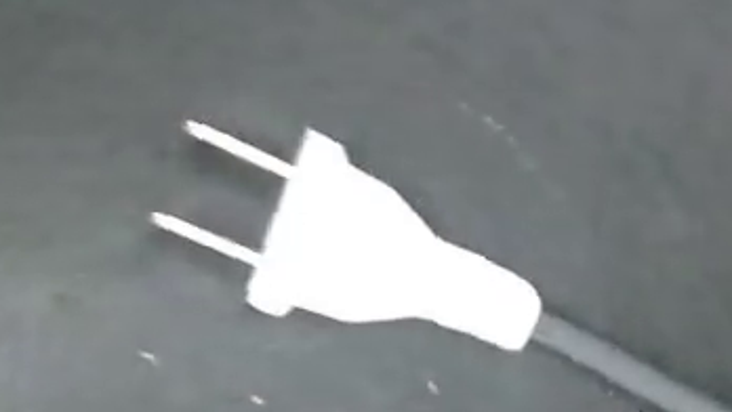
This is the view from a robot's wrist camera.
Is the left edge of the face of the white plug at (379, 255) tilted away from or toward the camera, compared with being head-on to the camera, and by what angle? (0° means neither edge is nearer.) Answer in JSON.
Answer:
{"direction": "toward", "degrees": 3}
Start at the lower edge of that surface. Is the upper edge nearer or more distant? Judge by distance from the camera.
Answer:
nearer
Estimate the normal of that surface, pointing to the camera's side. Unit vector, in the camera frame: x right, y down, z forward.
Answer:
[0.04, 0.26, -0.96]
